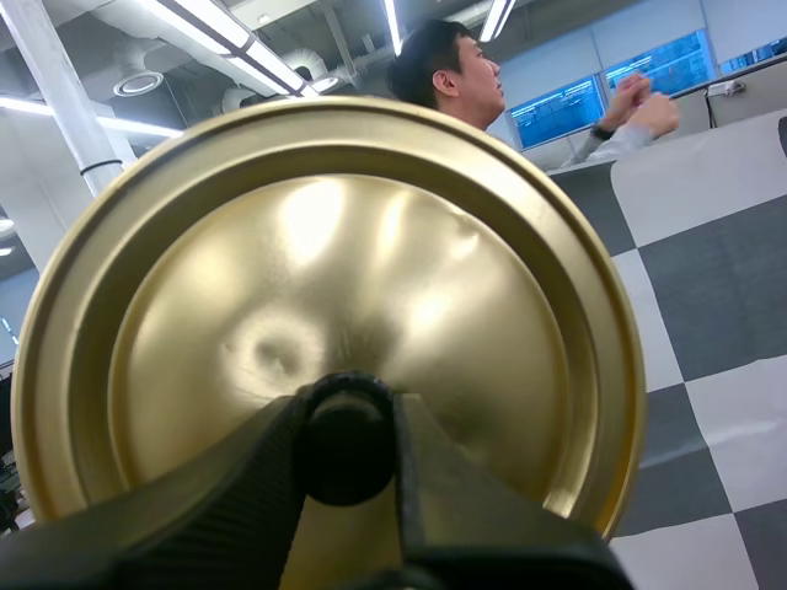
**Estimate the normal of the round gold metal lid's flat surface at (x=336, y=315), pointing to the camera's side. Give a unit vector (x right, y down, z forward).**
(0.05, -0.03, -1.00)

